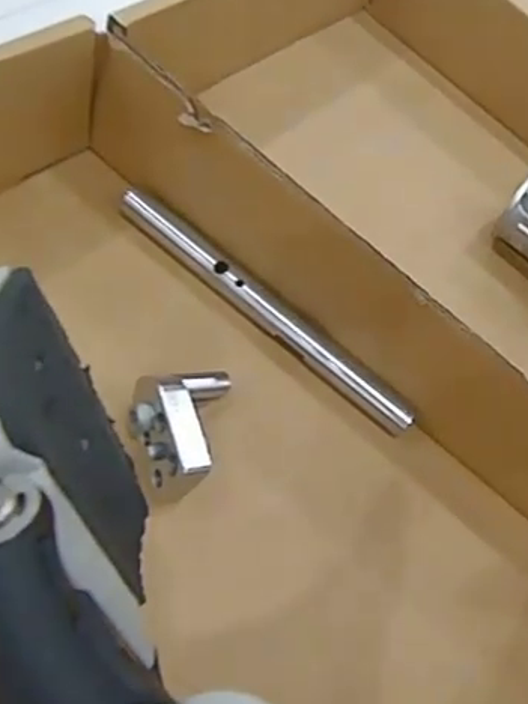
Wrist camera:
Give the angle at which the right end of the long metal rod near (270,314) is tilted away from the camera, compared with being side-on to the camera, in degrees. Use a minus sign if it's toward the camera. -10
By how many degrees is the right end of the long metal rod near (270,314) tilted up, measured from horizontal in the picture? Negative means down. -40
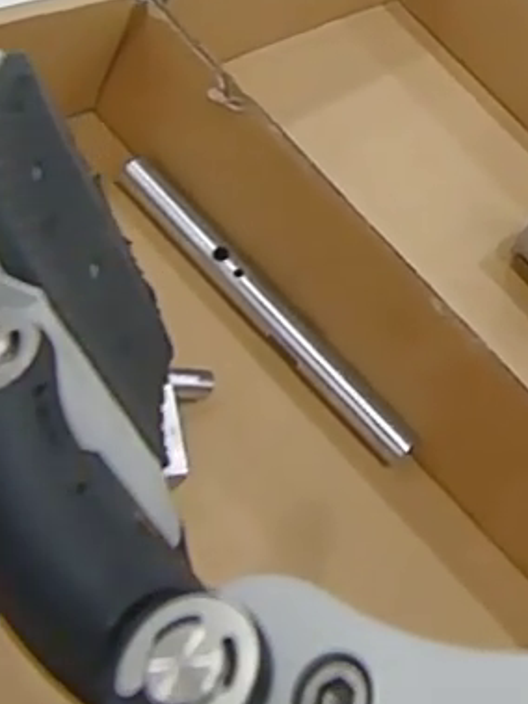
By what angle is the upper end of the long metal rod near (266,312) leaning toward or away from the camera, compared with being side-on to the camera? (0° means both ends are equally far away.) away from the camera by 8 degrees
